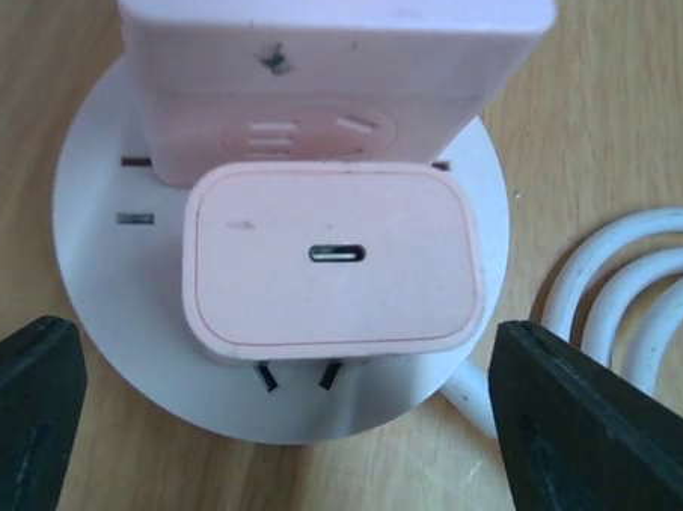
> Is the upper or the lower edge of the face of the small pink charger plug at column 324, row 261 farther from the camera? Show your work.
Normal (right, down, forward): x=0.21, y=-0.20, z=-0.96
Result: Upper.
